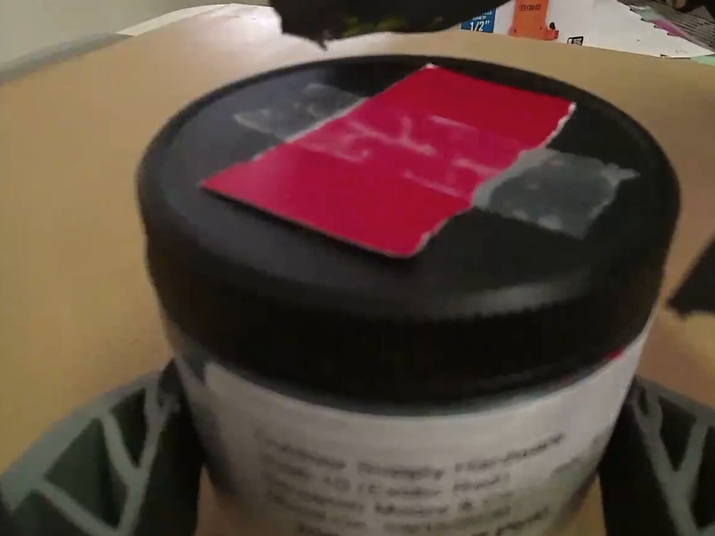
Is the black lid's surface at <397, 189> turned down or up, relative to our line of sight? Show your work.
Normal (right, down, forward): x=-0.02, y=-0.72, z=-0.69
Result: up
